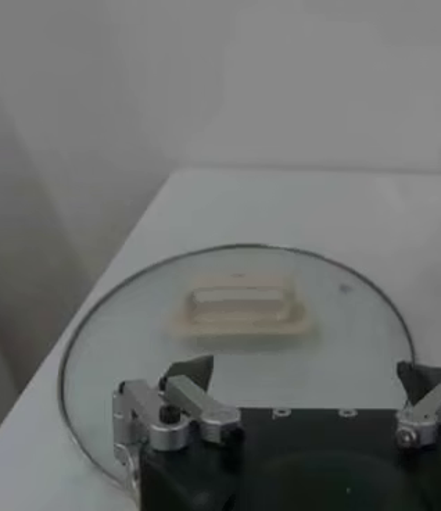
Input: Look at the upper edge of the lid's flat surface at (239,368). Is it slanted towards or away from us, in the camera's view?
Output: away
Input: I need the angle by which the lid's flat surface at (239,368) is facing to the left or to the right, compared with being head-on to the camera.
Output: left by 4 degrees
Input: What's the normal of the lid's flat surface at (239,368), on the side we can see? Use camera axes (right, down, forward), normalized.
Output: [-0.07, -0.82, -0.57]
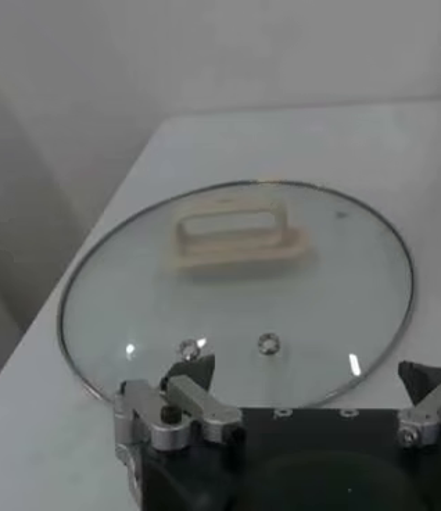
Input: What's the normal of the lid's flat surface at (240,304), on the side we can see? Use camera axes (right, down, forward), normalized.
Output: [-0.16, -0.76, -0.63]
